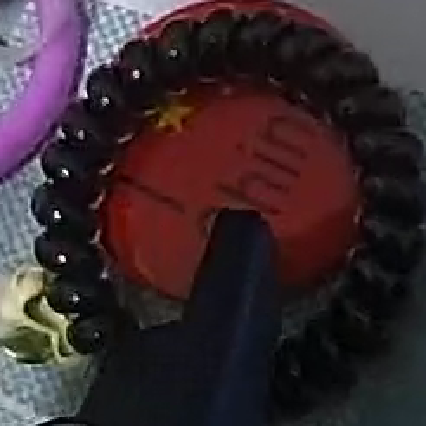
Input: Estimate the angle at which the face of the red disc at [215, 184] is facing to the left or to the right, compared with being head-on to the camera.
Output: 12° left
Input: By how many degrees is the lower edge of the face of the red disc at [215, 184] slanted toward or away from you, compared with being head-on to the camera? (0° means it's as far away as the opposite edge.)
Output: 12° toward
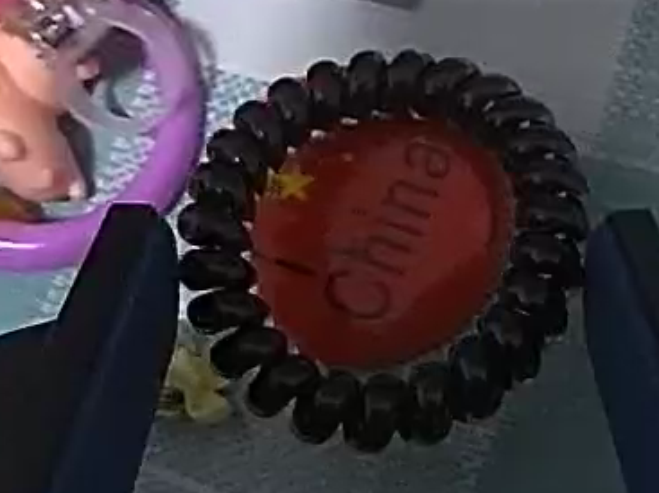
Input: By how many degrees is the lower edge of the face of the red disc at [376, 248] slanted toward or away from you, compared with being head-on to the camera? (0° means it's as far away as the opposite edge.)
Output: 15° toward
